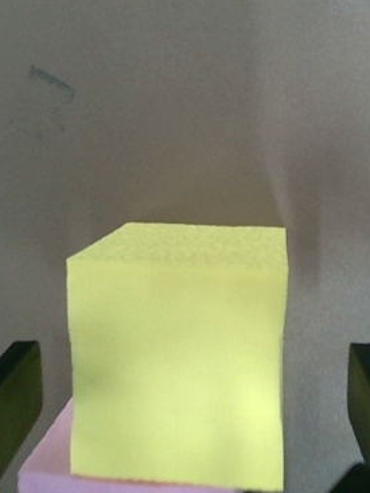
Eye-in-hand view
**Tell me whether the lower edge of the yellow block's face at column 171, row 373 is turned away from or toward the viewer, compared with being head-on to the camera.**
Away.

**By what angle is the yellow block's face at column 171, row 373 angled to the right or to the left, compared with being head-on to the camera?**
Left by 11 degrees.

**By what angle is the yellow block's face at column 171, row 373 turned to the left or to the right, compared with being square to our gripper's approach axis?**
Left by 4 degrees.

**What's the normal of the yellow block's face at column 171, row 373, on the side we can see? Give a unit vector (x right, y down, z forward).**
(-0.16, 0.21, -0.96)

